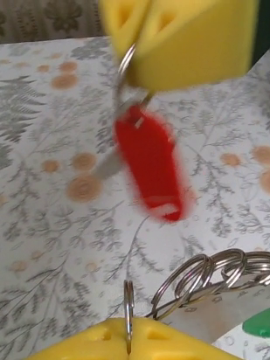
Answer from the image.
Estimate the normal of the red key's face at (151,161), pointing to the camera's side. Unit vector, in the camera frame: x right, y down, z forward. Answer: x=-0.24, y=0.57, z=-0.79
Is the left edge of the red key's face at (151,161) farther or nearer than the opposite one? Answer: farther
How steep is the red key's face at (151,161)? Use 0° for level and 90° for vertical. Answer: 78 deg
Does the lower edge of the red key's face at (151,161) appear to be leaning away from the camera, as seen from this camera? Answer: yes
